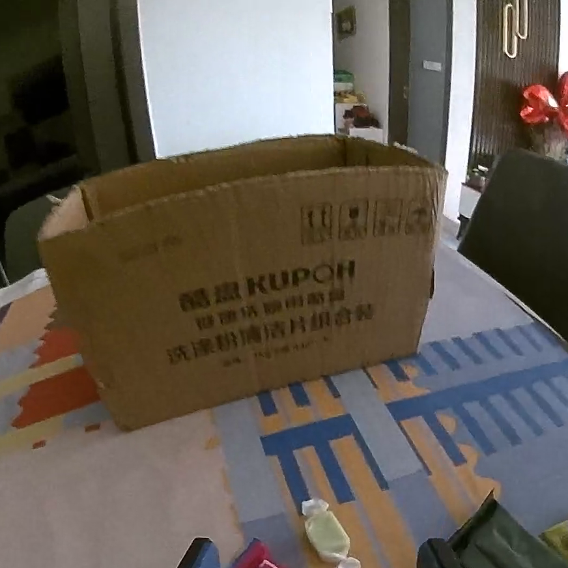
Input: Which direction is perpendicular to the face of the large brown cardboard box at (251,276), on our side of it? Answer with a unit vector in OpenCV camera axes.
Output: x=0.27, y=0.47, z=-0.84
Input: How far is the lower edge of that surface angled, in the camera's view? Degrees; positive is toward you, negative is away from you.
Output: -27
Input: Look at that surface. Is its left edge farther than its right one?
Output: nope
